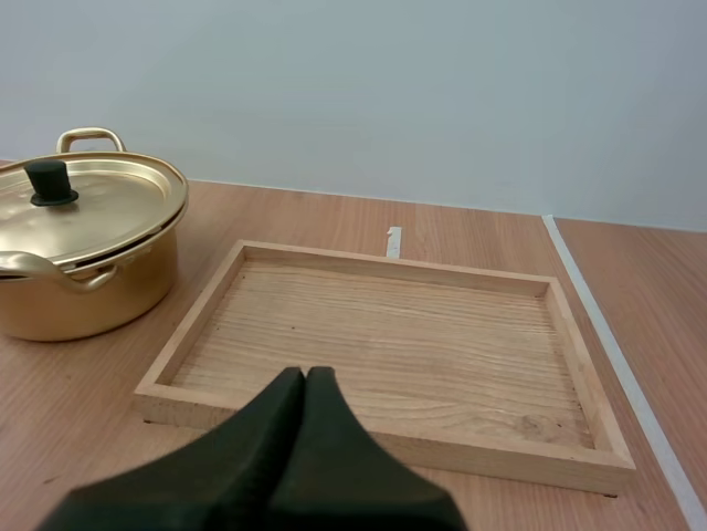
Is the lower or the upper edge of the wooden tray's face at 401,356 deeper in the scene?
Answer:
upper
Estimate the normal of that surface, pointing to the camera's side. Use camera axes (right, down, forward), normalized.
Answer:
[0.05, -0.81, -0.58]
